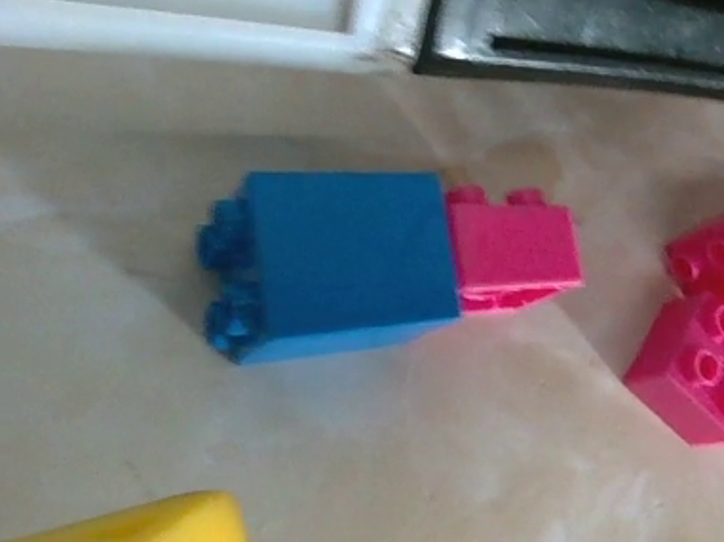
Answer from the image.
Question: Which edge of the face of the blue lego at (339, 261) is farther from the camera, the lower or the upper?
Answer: the upper edge

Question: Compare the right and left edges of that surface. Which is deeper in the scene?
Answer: the right edge

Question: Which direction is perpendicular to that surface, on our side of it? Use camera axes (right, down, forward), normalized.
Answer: [0.32, -0.25, -0.91]

